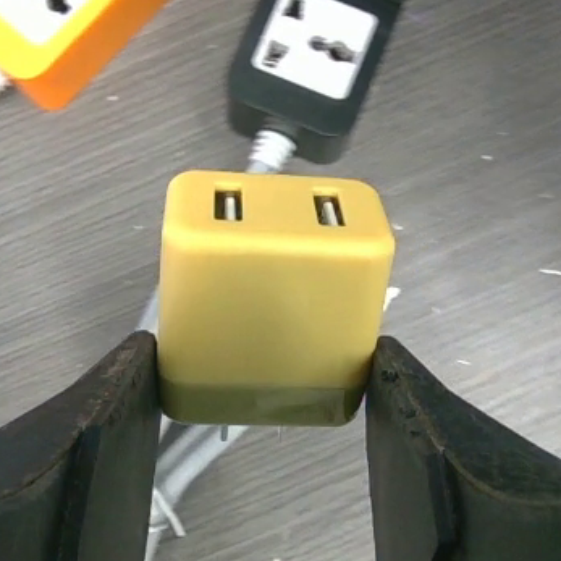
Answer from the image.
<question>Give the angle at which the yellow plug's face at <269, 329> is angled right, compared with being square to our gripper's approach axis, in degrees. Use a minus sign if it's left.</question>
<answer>5</answer>
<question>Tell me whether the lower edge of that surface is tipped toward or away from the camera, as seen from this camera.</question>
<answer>Away.</answer>
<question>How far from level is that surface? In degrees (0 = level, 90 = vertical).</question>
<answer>39°.</answer>
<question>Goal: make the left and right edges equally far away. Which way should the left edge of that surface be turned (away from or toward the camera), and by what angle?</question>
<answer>Turn it 5° away from the camera.</answer>
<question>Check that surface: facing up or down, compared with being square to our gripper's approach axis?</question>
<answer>Up.</answer>
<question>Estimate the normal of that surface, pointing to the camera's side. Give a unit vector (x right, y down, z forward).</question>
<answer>x=0.09, y=0.53, z=-0.85</answer>
